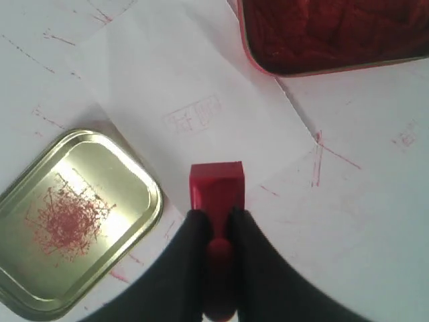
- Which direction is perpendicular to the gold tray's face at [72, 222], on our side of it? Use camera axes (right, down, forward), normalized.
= (0.05, 0.16, -0.99)
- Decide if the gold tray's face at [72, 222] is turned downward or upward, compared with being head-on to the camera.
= Down.
